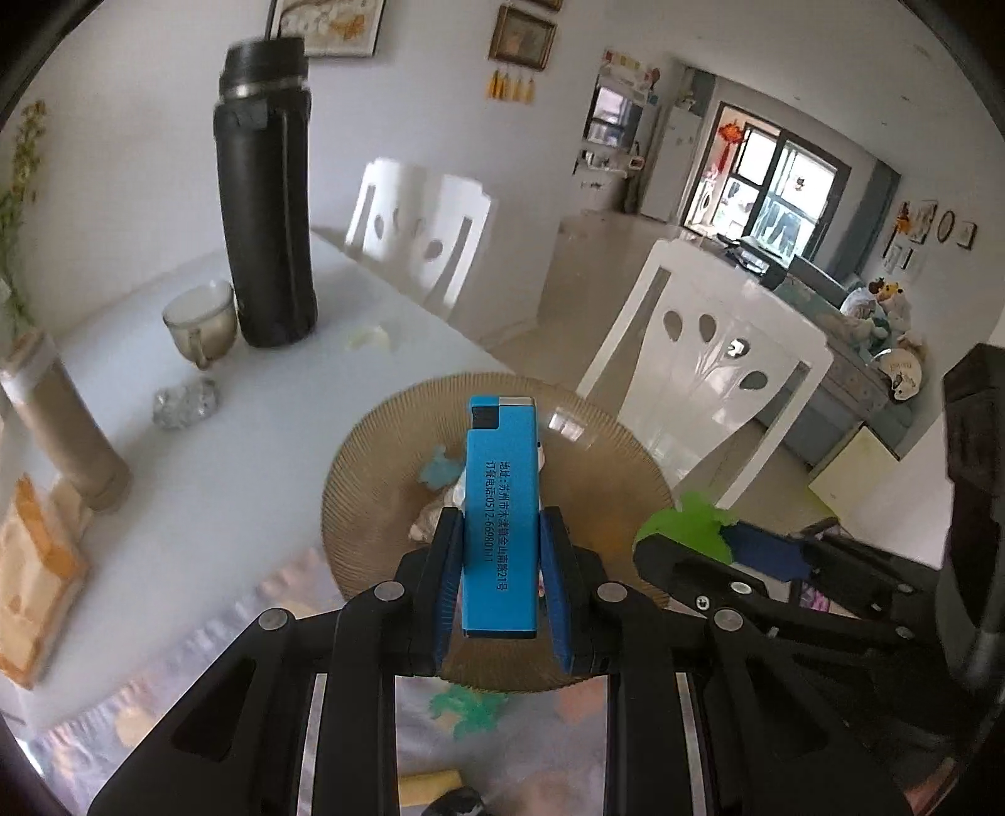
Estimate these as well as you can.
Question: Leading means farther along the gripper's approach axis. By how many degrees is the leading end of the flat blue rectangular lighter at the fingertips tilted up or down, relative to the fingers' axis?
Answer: up by 56°

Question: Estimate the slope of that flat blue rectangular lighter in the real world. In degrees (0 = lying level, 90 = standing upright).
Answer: 25°

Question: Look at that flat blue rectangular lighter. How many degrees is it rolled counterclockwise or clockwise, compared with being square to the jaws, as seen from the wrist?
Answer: clockwise by 1°

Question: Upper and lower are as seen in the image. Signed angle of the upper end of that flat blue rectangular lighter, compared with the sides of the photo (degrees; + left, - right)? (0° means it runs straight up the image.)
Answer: -1

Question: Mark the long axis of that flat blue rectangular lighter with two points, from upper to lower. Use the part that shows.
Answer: column 503, row 396 and column 499, row 638

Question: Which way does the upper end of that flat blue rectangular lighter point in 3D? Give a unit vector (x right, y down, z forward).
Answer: [0.01, -0.94, 0.35]

